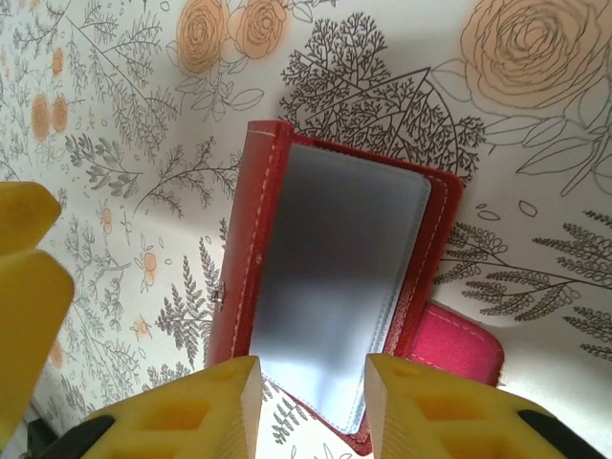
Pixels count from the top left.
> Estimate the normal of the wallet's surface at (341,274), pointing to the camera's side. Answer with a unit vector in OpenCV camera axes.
[-0.34, 0.18, -0.92]
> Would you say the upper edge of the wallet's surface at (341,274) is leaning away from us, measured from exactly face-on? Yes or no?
No.
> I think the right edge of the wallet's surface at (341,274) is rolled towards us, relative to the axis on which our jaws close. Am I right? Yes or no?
Yes.
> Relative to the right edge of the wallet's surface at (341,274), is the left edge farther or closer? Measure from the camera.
Farther.
